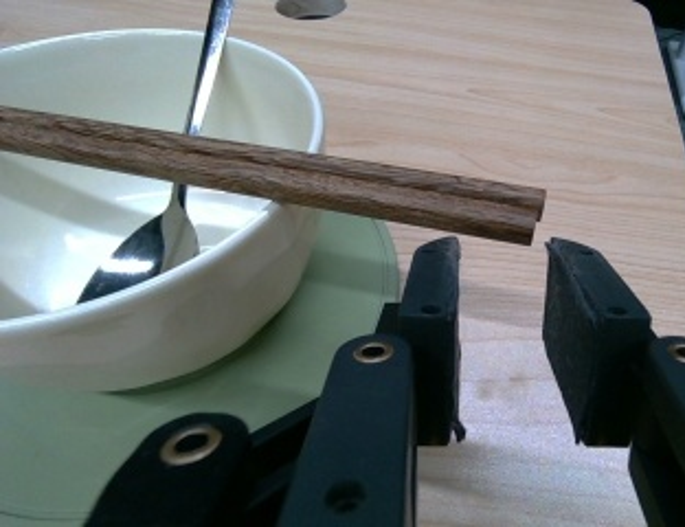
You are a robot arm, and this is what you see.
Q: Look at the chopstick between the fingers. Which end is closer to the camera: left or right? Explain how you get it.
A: Ends: left <0, 125>; right <540, 221>
Axis, right to left (right, down, forward): x=-0.92, y=-0.19, z=0.34
Result: Right.
